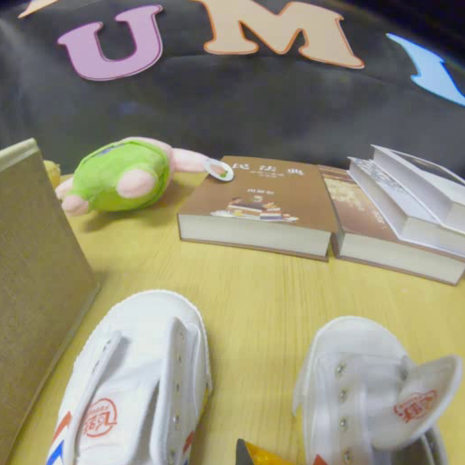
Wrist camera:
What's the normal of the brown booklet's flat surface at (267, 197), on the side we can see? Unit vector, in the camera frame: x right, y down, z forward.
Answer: (0.01, -0.85, -0.53)
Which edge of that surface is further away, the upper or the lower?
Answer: The upper edge.
